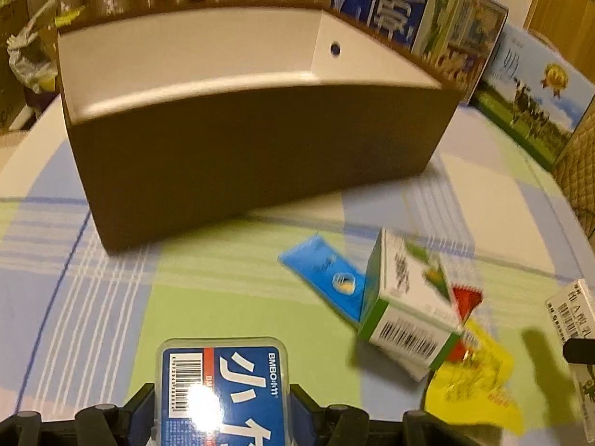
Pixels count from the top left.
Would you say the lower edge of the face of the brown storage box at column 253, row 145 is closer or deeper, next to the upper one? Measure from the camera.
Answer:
Deeper
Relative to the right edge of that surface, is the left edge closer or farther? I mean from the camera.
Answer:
Closer
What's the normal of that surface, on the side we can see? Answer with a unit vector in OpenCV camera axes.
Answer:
[0.48, 0.72, -0.50]
